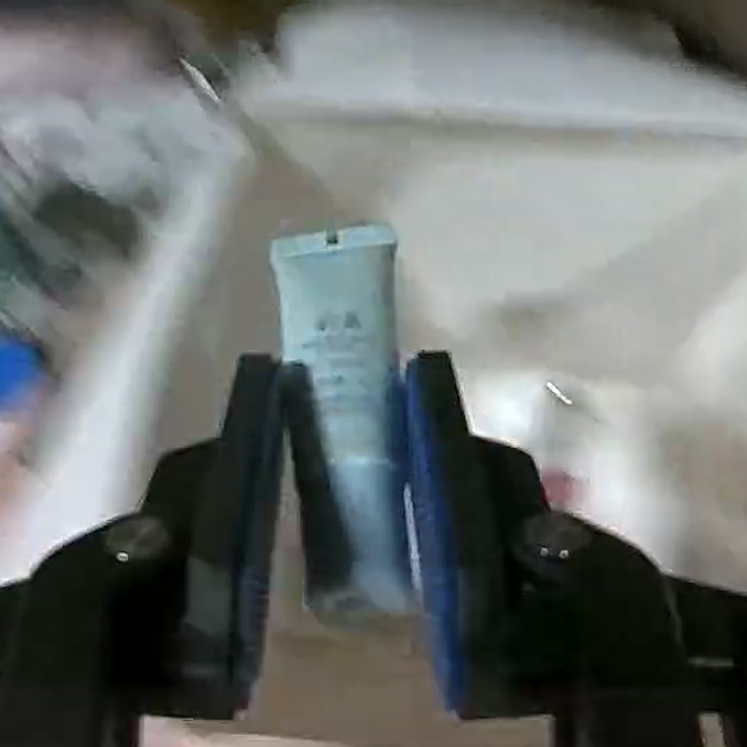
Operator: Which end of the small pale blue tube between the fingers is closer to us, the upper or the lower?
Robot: the lower end
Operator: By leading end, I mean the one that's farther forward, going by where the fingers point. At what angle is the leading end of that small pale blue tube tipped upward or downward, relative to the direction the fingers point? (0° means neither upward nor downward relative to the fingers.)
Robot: 41° upward
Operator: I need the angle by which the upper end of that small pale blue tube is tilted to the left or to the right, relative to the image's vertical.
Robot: 3° to the left
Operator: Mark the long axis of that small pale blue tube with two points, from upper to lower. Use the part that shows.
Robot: x=340, y=226 and x=363, y=619
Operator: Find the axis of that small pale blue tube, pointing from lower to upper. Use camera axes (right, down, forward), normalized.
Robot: x=-0.07, y=-0.94, z=0.32
